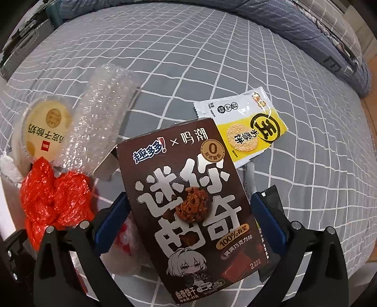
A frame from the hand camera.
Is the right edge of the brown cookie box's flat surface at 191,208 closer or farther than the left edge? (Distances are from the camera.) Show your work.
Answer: Normal (right, down, forward): (0.15, -0.32, -0.93)
Result: Farther.
